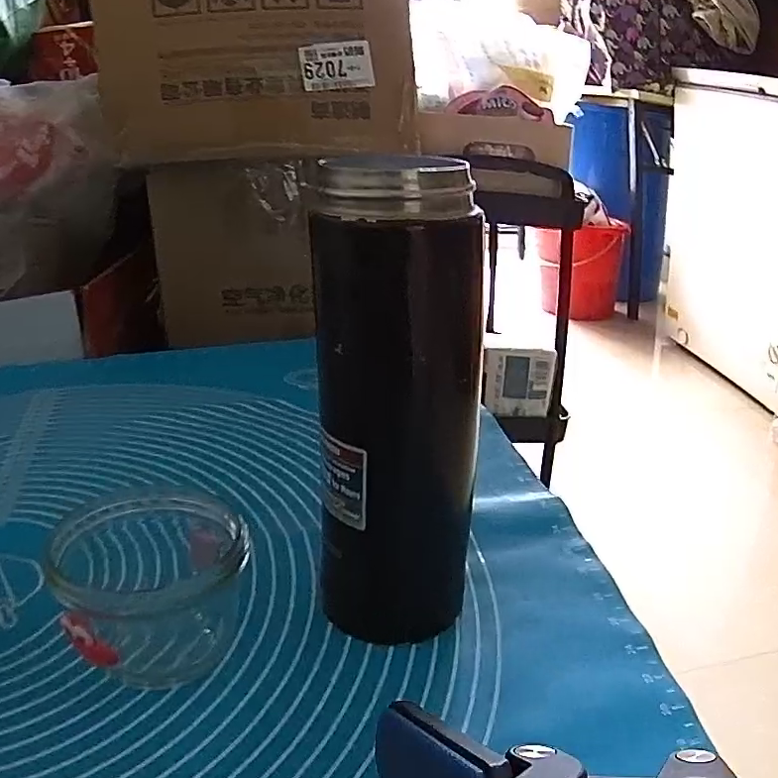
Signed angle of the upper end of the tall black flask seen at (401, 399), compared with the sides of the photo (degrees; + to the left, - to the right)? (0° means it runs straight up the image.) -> 0
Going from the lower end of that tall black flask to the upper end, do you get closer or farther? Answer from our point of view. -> closer
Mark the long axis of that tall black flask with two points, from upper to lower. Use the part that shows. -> (393, 155) and (390, 643)
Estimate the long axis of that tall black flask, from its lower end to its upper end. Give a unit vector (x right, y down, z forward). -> x=0.01, y=-0.94, z=-0.33
